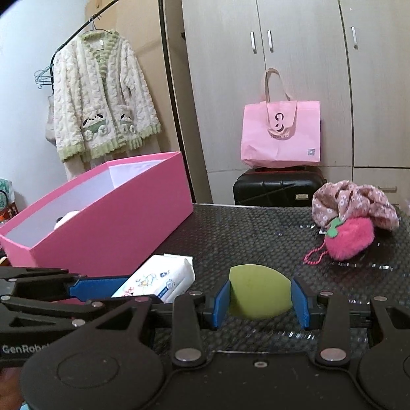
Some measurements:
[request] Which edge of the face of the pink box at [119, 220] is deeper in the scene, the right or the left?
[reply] the right edge
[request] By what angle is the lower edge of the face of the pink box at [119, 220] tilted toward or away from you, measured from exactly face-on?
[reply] 4 degrees away from me
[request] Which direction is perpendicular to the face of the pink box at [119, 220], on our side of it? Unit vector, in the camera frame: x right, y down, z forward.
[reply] (0.88, 0.04, -0.48)
